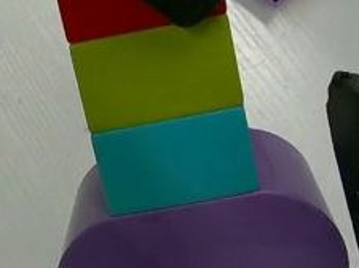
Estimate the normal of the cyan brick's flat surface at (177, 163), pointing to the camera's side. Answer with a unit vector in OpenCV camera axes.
(-0.01, 0.36, -0.93)
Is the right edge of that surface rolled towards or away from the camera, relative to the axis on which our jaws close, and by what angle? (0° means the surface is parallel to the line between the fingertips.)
towards the camera by 1°
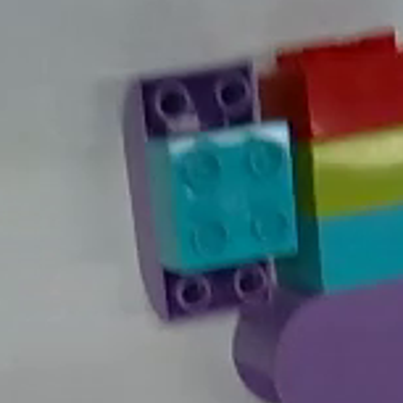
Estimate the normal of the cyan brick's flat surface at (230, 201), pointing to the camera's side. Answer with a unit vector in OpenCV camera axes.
(0.35, 0.06, -0.94)
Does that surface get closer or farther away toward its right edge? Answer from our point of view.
farther away
